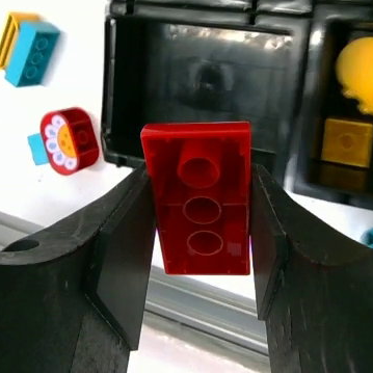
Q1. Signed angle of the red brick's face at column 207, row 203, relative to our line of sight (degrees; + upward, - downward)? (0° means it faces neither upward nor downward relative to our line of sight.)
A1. -36

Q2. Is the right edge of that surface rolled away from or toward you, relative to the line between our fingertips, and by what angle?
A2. 0 degrees.

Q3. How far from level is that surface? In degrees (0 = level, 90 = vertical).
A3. 25 degrees.

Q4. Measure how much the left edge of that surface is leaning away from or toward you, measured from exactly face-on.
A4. 3 degrees away.

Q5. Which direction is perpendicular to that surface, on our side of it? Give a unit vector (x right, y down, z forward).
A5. (-0.08, 0.55, -0.83)

